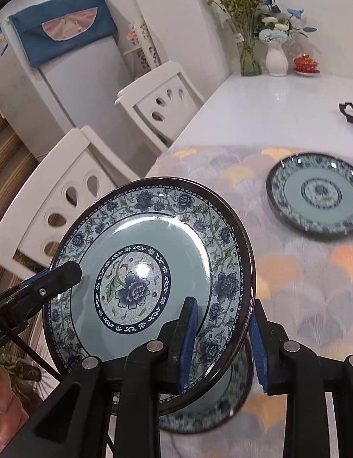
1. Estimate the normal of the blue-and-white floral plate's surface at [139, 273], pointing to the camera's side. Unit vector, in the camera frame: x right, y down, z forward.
[-0.40, -0.42, -0.81]
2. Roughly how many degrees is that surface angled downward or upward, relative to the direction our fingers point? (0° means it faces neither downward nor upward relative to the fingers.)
36° up
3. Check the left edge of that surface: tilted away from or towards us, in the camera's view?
Away
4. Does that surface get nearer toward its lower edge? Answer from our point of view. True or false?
True
